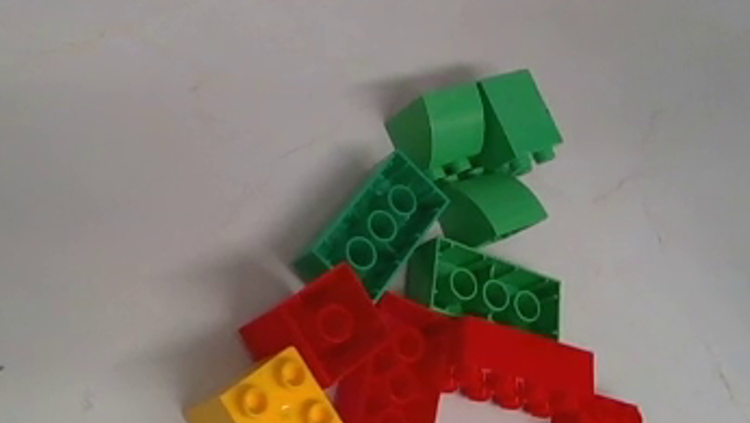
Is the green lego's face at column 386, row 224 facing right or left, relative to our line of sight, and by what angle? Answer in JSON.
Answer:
{"direction": "right", "degrees": 31}
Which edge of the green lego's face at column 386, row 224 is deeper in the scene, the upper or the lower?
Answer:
Upper.
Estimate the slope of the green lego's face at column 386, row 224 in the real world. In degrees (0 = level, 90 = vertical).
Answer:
2 deg.
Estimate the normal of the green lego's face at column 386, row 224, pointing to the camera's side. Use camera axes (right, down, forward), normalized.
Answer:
(0.48, -0.33, -0.81)
